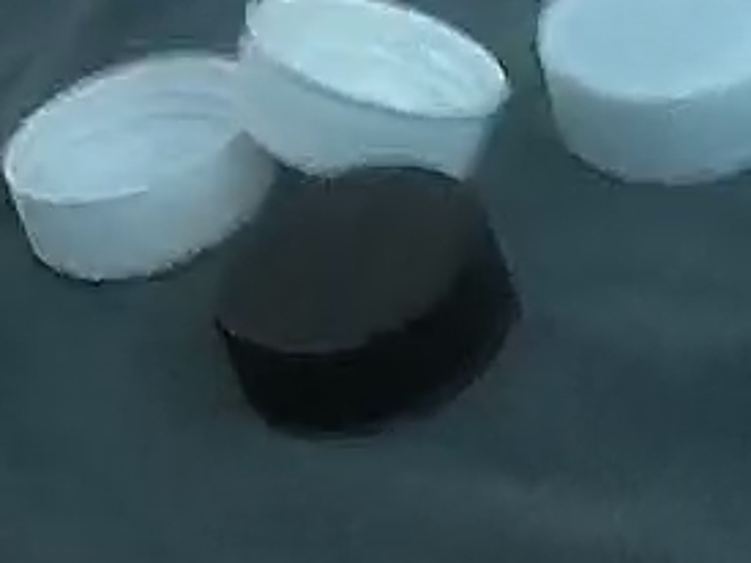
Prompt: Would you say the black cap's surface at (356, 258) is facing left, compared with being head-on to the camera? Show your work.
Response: Normal (right, down, forward): [-0.26, -0.78, -0.57]
Result: yep

